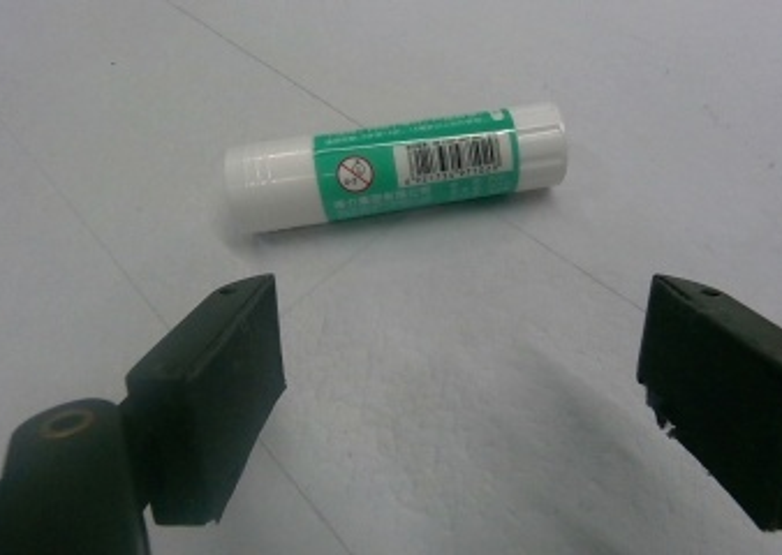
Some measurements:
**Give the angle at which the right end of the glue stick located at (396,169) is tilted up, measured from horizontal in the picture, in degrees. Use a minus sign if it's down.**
10

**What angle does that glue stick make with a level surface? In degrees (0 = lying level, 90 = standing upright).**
1°

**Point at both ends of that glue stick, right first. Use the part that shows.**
(565,140) and (227,198)

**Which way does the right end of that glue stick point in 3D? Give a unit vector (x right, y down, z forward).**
x=0.98, y=-0.18, z=-0.02

